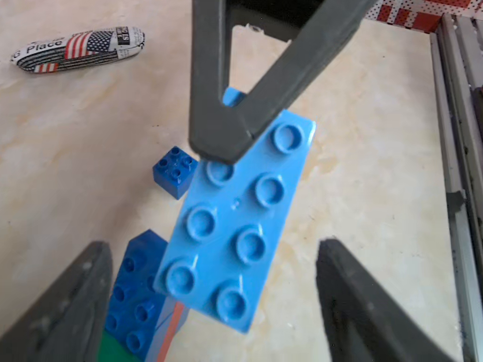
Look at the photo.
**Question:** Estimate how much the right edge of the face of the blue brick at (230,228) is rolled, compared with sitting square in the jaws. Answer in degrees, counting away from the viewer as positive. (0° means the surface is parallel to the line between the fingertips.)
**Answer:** -6

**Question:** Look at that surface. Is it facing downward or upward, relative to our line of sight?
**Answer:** downward

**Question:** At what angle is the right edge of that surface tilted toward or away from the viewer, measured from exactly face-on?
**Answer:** 3° toward the viewer

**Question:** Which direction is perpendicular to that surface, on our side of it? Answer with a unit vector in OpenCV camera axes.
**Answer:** [-0.01, 0.13, -0.99]

